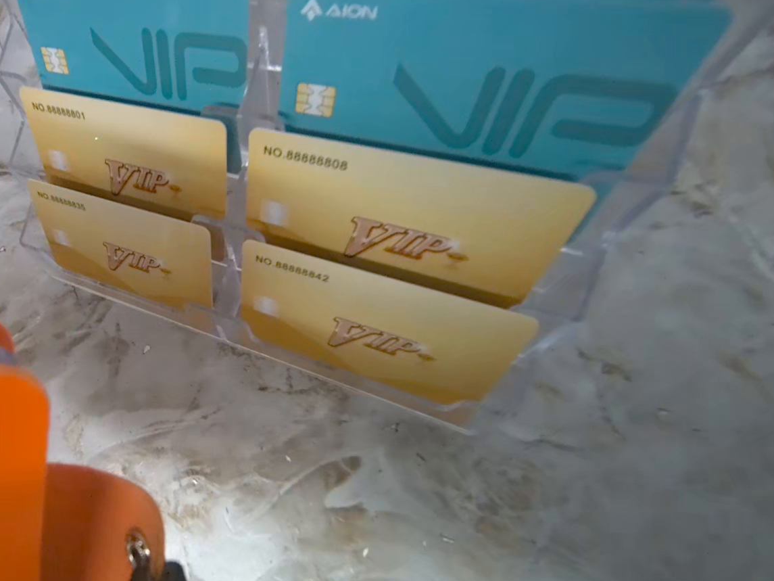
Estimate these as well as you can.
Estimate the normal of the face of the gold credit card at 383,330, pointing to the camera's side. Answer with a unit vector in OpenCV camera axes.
(-0.20, 0.66, -0.72)
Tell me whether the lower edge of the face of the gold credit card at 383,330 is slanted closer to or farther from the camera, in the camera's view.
Farther
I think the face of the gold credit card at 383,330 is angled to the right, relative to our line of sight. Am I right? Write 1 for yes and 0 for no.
0
